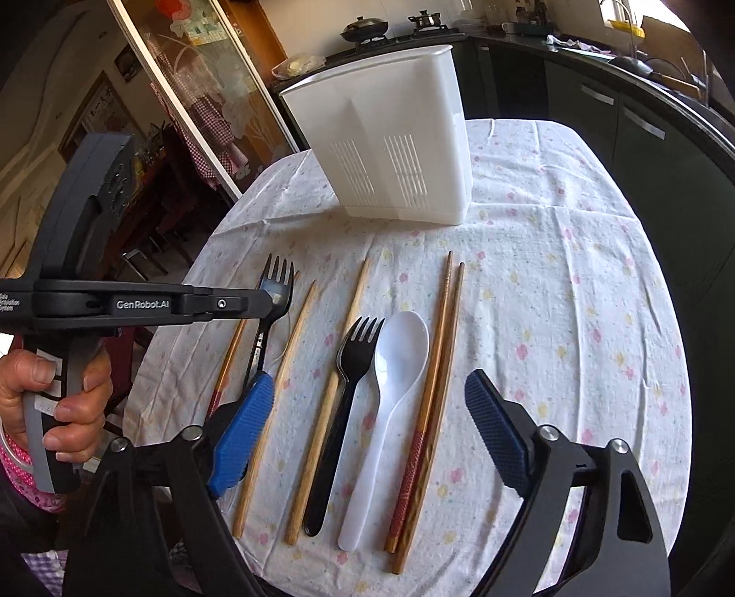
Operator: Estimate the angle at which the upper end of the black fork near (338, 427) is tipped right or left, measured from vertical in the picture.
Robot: 14° right
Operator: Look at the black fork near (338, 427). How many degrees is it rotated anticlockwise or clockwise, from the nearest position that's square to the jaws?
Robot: 17° clockwise
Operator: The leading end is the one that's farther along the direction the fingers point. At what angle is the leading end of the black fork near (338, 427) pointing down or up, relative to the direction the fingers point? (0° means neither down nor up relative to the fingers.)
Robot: 48° up
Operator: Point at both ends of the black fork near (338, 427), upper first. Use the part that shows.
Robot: (366, 315) and (310, 536)
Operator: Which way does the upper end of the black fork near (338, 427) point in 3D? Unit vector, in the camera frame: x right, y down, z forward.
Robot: [0.22, -0.86, 0.46]
